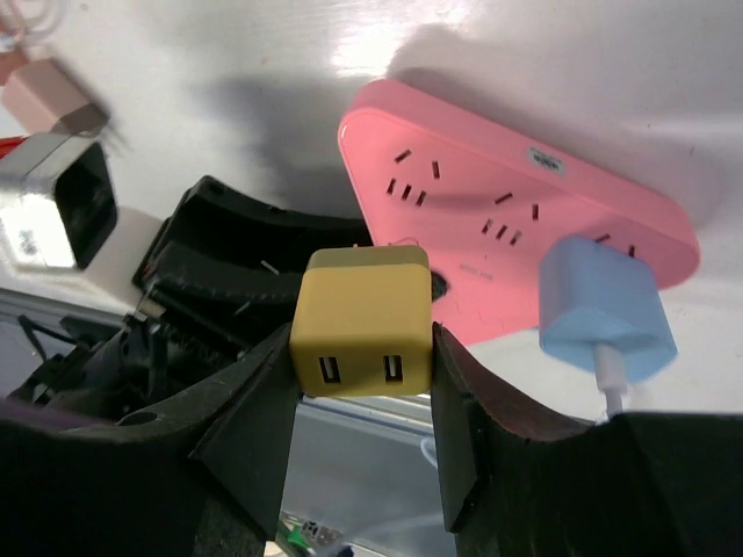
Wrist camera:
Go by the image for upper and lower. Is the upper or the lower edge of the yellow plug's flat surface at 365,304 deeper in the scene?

upper

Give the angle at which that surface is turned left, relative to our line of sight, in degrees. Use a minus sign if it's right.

8

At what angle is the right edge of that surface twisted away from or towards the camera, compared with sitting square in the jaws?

5° towards

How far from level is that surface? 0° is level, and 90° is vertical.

88°

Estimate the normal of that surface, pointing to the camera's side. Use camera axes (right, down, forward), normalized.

[-0.10, -0.69, -0.72]

